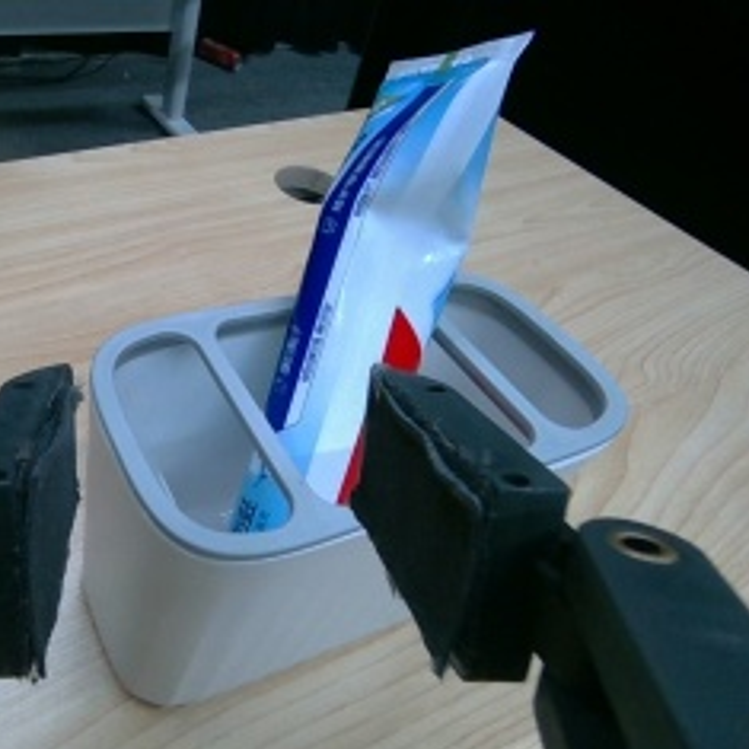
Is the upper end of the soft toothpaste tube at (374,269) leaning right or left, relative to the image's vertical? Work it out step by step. Ends: upper (476,20); lower (287,481)
Result: Right
